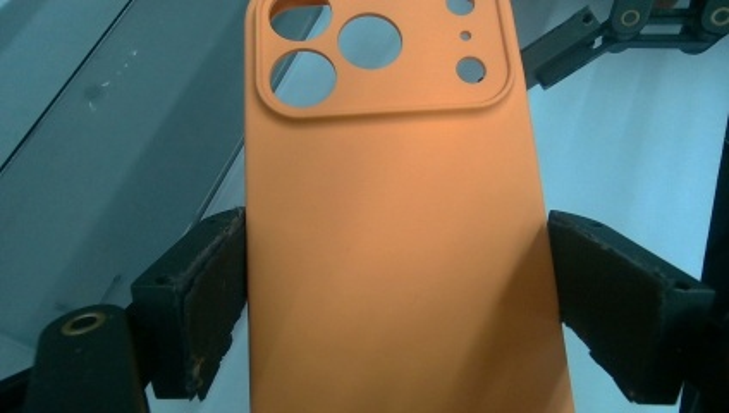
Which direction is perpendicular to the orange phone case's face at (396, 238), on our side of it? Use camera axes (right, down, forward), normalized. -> [0.01, -0.13, -0.99]
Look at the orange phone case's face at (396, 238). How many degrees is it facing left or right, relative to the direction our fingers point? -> Right by 1 degree.
